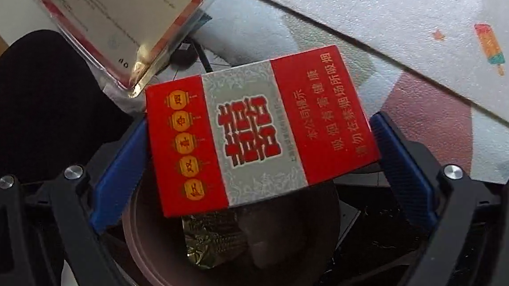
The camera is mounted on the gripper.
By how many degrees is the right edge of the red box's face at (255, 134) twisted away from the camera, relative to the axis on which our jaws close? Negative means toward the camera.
2
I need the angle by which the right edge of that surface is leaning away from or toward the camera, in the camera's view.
0 deg
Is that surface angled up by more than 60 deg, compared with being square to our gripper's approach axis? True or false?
false
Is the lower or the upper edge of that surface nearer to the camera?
lower
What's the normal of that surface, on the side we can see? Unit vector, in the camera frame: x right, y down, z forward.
x=0.00, y=-0.14, z=-0.99
